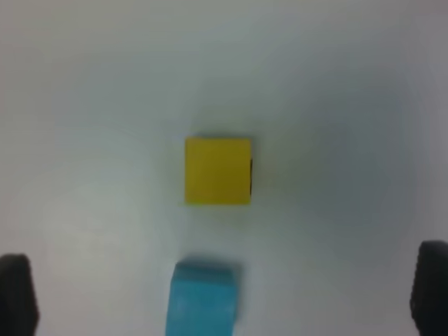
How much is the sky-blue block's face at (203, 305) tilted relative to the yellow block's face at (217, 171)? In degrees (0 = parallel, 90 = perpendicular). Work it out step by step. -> Normal (right, down, forward): x=0.08, y=0.07, z=-0.99
Other normal: x=0.06, y=-0.01, z=-1.00
Result: 5 degrees
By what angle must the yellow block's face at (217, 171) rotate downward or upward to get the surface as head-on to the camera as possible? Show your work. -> Normal (right, down, forward): x=0.06, y=-0.01, z=-1.00
Result: 0 degrees
